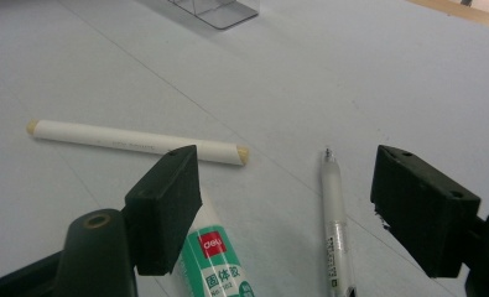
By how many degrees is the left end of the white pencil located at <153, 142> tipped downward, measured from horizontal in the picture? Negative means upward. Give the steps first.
Ends: left <26, 128>; right <248, 152>
Result: -6
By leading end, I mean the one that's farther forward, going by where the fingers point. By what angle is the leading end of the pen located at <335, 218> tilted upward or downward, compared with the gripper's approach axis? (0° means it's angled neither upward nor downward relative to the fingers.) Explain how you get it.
Ends: upper <328, 149>; lower <342, 296>
Axis, lower to upper (right, down, forward): [0.13, -0.75, 0.65]
Fingers: [0.06, -0.30, 0.95]
Result: 32 deg upward
